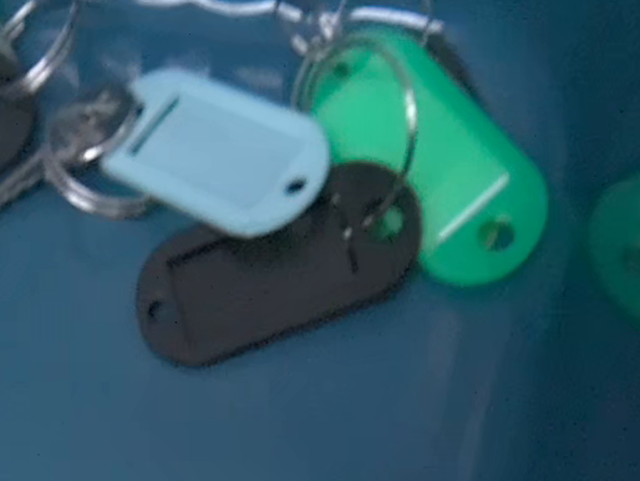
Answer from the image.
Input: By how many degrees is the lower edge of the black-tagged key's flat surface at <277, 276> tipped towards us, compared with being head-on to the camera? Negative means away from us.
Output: 28
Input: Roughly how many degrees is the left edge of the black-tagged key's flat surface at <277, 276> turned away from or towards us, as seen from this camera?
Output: away from us by 7°
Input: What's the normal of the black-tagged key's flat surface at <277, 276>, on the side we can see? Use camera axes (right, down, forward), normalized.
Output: [-0.07, -0.50, -0.86]
